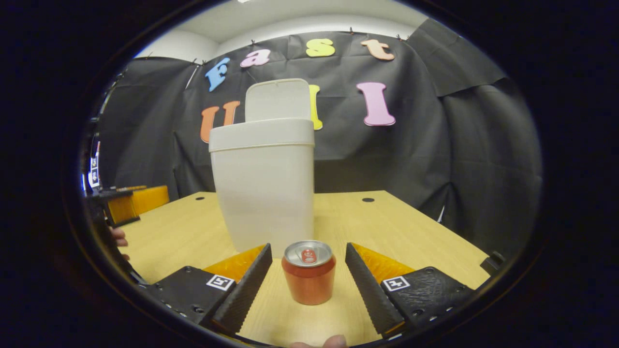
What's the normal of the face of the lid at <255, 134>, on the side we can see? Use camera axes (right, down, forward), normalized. (0.05, 0.12, -0.99)
